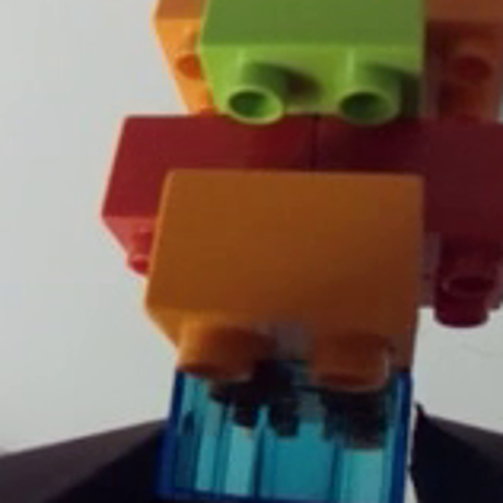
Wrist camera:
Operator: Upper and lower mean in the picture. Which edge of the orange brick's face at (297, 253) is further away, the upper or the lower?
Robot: The upper edge.
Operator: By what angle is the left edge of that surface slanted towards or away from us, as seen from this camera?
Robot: Away from us by 4 deg.
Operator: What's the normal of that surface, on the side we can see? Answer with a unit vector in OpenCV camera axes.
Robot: x=-0.13, y=-0.37, z=-0.92
